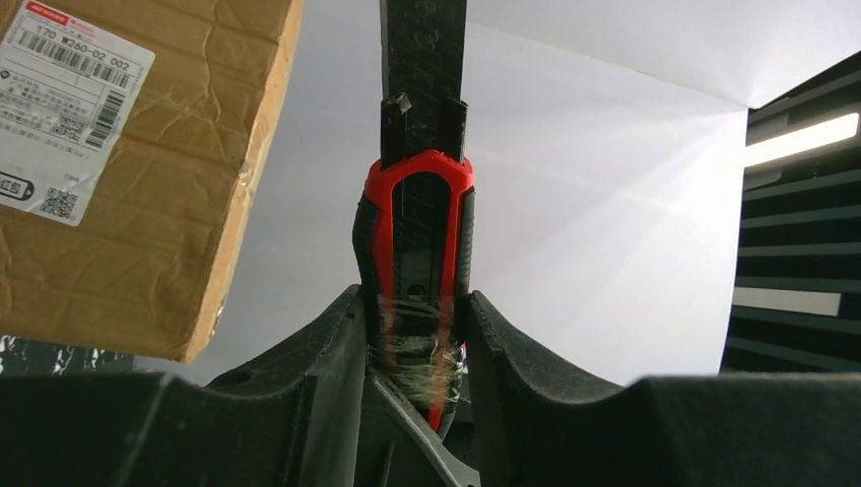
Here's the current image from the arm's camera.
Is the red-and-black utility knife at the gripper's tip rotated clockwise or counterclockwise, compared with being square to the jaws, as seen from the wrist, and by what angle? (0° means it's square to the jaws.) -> 0°
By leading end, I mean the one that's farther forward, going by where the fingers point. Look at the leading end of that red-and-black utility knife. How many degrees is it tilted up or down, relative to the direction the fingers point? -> 66° up
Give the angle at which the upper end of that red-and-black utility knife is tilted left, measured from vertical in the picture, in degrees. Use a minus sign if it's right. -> 0
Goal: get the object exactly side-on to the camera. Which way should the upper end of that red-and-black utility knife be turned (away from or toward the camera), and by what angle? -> turn it 29° away from the camera
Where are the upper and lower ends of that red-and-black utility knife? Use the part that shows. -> (416,0) and (420,434)
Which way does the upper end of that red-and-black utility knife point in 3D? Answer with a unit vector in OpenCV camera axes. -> x=0.00, y=-0.90, z=-0.43
